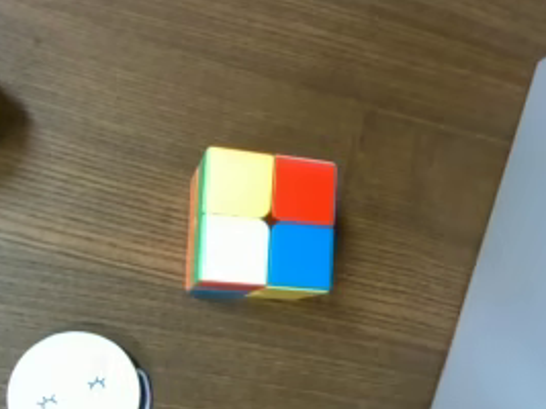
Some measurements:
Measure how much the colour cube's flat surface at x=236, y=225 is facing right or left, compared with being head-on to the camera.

Right by 9°

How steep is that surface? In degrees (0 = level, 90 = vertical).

1°

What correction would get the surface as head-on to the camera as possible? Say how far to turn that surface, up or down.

Turn it down by 10°

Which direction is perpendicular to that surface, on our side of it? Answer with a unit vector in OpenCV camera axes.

[0.21, -0.19, -0.96]

